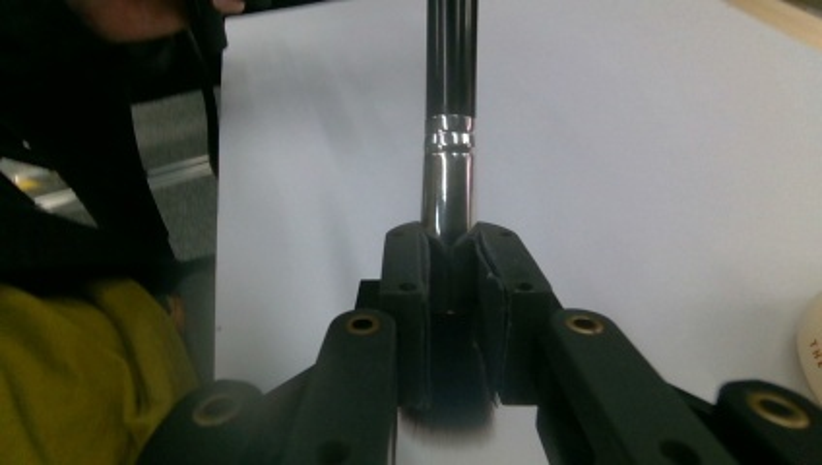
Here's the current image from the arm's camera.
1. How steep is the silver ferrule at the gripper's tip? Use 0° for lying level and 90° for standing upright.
46 degrees
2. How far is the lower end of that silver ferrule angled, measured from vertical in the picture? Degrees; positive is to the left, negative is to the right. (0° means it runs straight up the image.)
1
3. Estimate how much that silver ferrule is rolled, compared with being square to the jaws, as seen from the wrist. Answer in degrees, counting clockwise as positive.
0
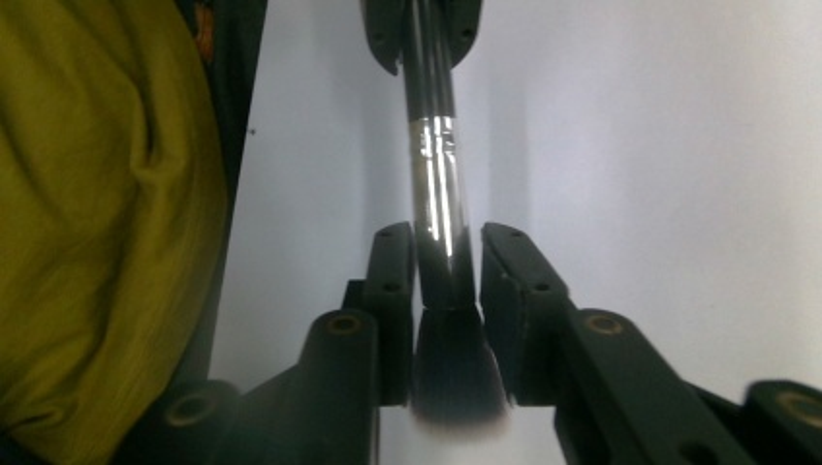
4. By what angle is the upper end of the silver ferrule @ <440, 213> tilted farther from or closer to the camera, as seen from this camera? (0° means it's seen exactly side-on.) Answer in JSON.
{"direction": "farther", "degrees": 4}
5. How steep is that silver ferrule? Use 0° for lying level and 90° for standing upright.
5 degrees
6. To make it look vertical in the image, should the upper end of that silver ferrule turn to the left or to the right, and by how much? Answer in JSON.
{"turn": "right", "degrees": 8}
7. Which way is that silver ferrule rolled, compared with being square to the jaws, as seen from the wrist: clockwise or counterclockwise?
CCW
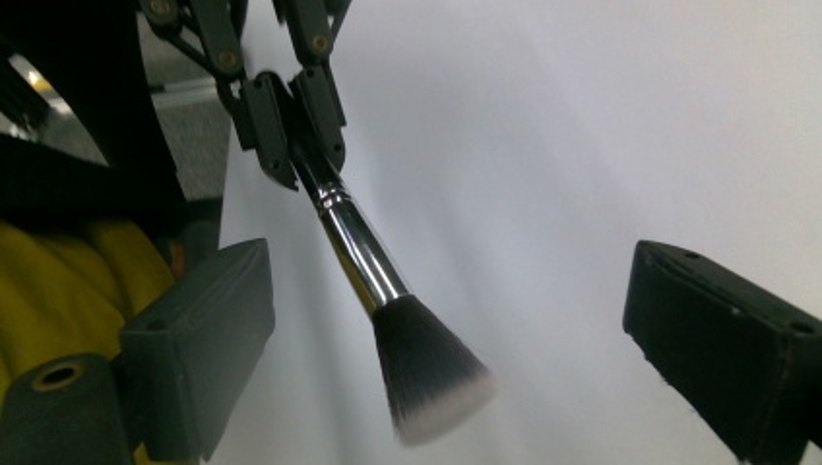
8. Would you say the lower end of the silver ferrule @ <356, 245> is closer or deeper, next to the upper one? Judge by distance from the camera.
Closer
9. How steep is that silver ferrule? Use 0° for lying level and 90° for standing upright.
4 degrees
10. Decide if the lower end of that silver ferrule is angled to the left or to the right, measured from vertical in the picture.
Right
